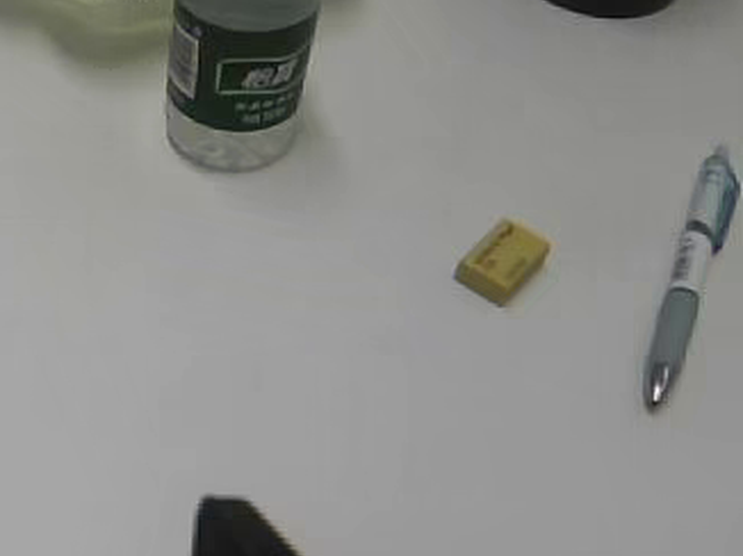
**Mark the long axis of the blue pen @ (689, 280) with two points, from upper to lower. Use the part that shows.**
(730, 148) and (648, 409)

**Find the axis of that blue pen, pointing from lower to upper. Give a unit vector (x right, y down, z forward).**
(0.34, -0.66, 0.67)

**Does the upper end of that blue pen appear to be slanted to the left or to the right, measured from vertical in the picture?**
To the right

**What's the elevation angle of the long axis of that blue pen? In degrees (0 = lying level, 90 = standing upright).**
0 degrees

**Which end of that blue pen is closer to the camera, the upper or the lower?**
The lower end

